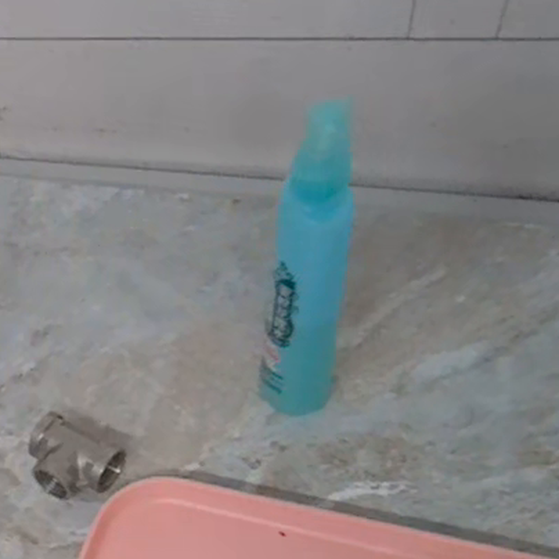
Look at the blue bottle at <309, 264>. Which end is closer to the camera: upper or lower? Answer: Upper.
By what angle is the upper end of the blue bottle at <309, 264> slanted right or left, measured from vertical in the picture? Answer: Right by 7°.
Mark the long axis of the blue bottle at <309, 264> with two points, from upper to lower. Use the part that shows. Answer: <328, 101> and <291, 414>
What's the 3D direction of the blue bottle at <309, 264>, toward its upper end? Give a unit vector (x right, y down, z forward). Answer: (0.01, -0.69, -0.72)
